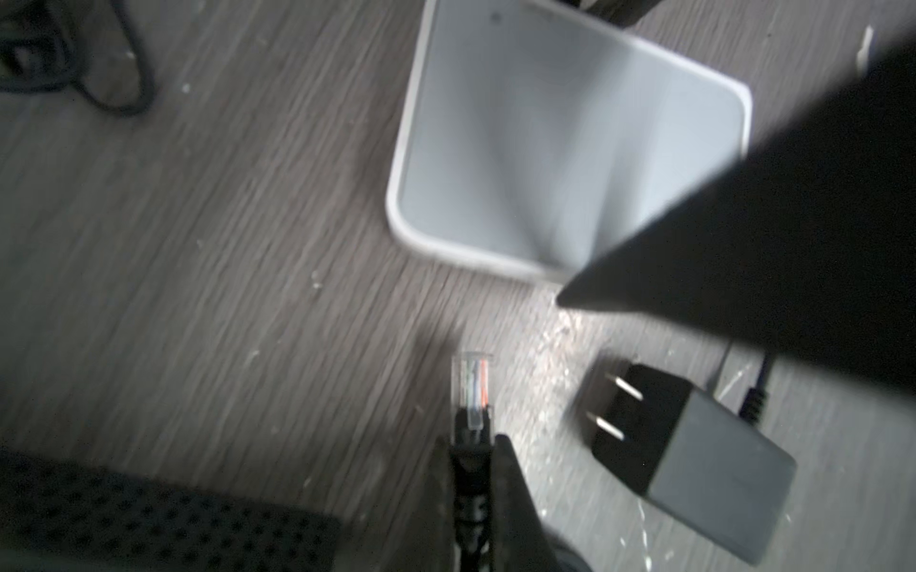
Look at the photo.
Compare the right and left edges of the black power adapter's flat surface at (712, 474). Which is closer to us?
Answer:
the left edge
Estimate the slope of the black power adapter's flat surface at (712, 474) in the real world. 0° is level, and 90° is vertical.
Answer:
1°
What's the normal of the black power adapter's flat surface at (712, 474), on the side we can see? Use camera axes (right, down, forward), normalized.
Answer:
(0.20, 0.04, -0.98)
